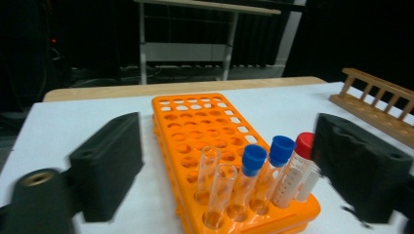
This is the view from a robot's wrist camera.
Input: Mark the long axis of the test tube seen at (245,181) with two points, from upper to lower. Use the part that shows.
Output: (256,145) and (234,221)
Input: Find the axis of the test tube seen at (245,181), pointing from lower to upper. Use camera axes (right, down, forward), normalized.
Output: x=0.07, y=-0.81, z=-0.58
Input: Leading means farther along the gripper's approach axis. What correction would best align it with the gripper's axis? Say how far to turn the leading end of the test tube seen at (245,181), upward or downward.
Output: turn it 73° up
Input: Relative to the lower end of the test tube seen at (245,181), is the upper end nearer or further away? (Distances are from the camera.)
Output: nearer
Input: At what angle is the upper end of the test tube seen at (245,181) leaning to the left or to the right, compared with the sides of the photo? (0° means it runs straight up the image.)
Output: 16° right
